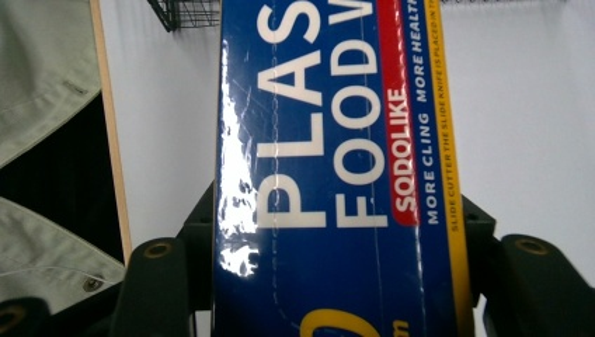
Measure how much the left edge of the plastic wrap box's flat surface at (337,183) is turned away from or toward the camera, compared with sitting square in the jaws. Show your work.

Normal (right, down, forward): x=-0.10, y=-0.17, z=-0.98
Line between the fingertips: x=1.00, y=0.01, z=0.01
Result: 6° away from the camera

